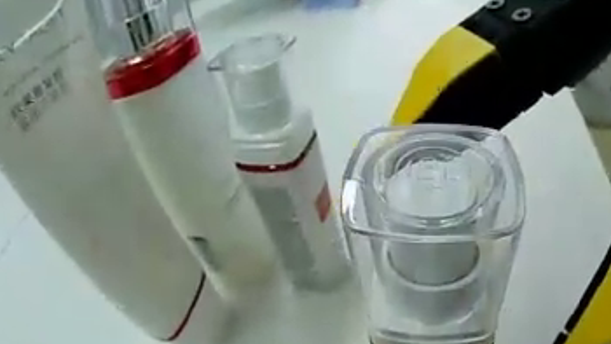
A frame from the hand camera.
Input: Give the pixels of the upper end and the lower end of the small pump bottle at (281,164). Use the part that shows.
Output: (247,37) and (326,289)
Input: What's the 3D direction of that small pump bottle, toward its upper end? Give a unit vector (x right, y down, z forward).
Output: [-0.24, -0.82, -0.52]
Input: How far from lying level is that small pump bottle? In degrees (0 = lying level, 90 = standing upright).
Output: 85°.
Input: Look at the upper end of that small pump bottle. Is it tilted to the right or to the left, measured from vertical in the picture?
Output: Left.
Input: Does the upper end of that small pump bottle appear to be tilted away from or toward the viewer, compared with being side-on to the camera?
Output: Toward.
